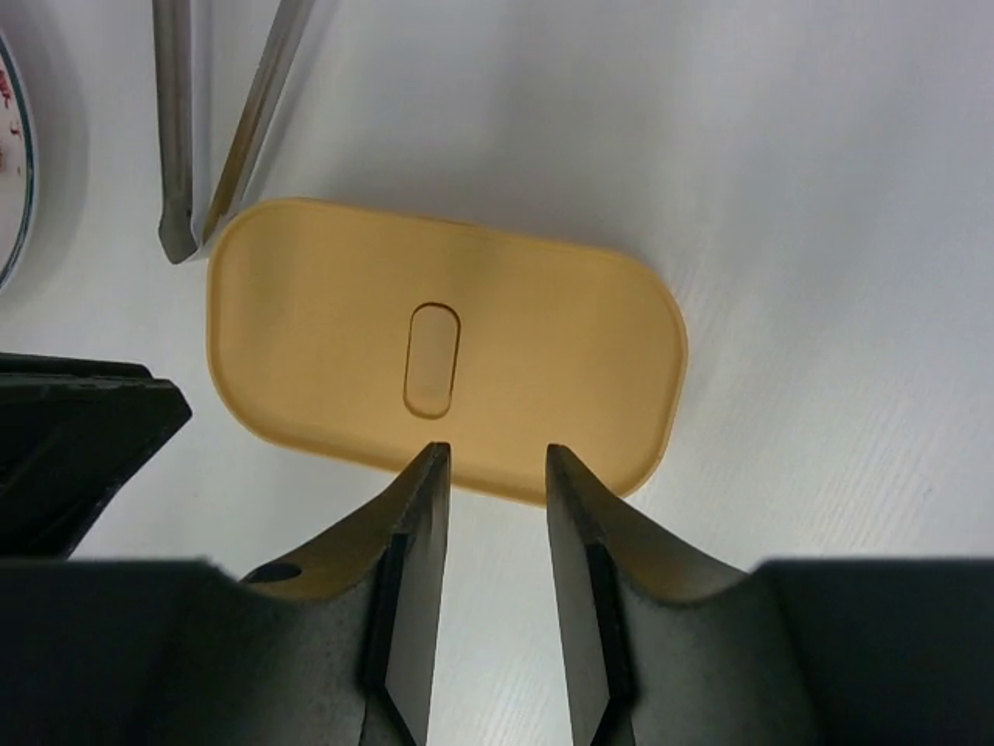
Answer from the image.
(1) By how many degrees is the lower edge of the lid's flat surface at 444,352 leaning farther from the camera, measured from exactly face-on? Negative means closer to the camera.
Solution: 12
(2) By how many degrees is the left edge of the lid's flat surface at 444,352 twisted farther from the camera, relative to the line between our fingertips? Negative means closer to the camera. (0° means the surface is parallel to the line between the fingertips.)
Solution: 10
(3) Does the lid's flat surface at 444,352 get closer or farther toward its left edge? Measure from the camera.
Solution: farther
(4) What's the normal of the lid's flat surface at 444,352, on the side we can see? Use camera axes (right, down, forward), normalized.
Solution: x=-0.19, y=0.23, z=-0.96
